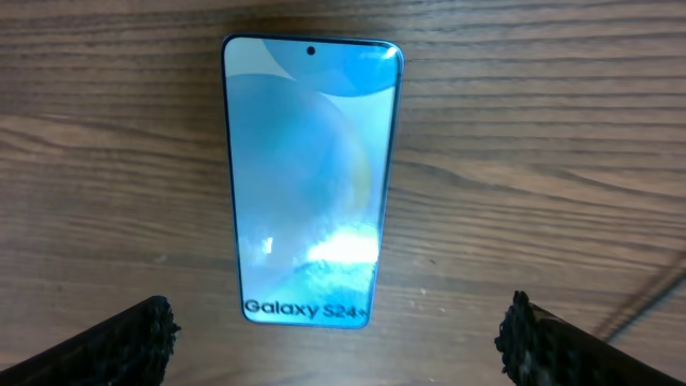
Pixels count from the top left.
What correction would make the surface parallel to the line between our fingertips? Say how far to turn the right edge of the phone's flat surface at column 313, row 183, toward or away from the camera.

Turn it 1° away from the camera.

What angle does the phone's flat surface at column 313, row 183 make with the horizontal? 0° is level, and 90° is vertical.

1°.

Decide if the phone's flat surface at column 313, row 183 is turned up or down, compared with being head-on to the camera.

Down.

